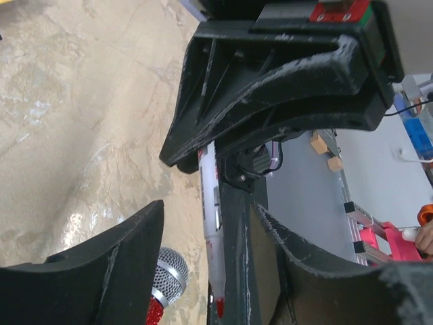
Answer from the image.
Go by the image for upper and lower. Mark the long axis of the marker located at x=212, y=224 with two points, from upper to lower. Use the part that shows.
x=205, y=142 and x=220, y=317
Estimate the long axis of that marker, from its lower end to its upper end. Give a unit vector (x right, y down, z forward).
x=-0.09, y=-0.89, z=0.44
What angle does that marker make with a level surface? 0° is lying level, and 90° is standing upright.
0 degrees
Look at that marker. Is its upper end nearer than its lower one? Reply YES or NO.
NO
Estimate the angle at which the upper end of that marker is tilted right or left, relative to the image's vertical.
5 degrees left
